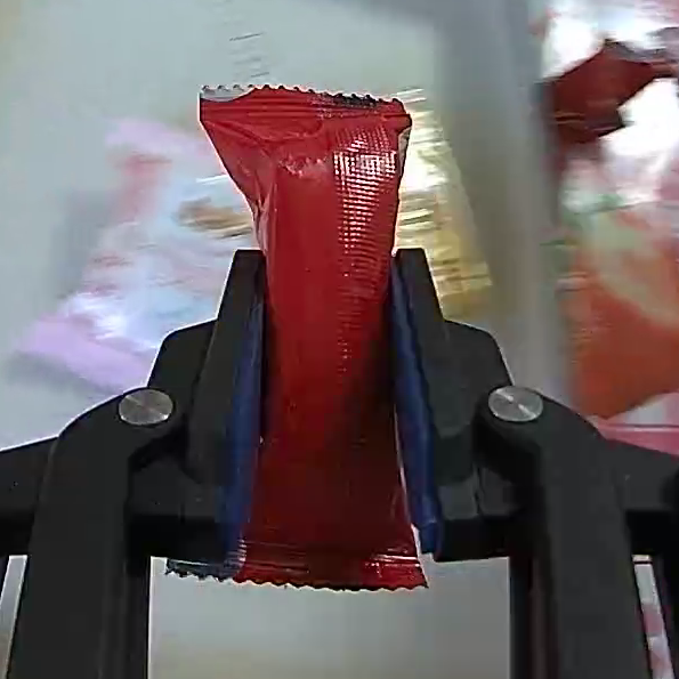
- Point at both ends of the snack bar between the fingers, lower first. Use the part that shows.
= 322,595 and 325,83
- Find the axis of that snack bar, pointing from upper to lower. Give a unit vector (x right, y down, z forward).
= (0.00, 1.00, -0.06)
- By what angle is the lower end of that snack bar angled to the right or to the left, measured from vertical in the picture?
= 0 deg
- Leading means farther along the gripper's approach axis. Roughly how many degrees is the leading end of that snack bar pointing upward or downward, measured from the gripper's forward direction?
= 51 deg up
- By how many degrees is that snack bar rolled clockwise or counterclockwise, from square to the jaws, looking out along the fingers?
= 0 deg
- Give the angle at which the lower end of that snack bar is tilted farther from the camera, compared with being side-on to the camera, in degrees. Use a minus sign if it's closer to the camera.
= -4
